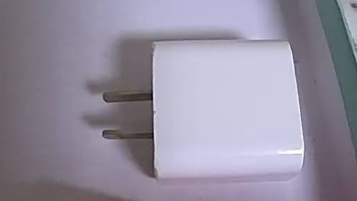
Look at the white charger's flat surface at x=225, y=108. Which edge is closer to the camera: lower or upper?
lower

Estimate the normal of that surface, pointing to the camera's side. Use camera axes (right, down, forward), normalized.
x=0.02, y=-0.31, z=-0.95

